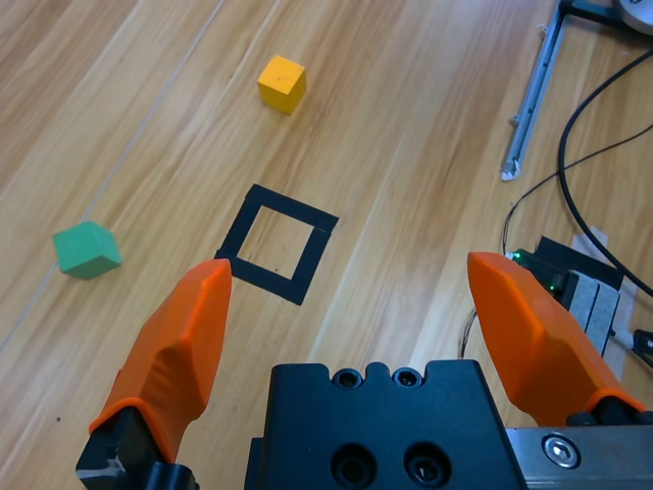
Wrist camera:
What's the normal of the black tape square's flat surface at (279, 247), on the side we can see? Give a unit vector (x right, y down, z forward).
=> (-0.02, -0.29, -0.96)
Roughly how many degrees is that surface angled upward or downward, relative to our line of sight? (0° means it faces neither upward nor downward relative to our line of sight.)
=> Up by 17 deg
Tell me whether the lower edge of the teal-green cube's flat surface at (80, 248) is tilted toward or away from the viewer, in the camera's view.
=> Toward
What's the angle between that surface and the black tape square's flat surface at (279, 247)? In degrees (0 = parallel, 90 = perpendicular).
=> 1 deg
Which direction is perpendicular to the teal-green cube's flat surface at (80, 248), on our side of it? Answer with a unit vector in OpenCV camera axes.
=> (0.01, -0.28, -0.96)
